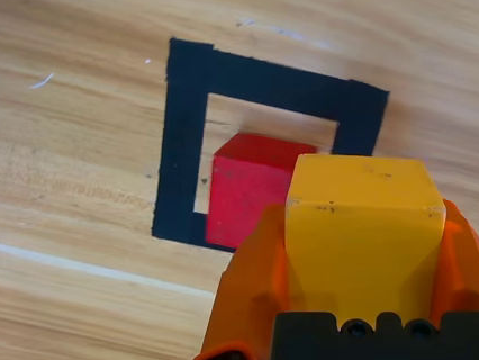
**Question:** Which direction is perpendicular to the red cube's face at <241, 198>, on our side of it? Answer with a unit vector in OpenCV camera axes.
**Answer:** [-0.26, 0.34, -0.91]

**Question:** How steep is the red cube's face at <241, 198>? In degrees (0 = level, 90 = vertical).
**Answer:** 1°

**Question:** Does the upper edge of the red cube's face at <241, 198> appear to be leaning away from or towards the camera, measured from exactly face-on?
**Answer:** towards the camera

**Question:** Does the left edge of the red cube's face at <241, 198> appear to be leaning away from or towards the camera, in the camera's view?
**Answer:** away from the camera

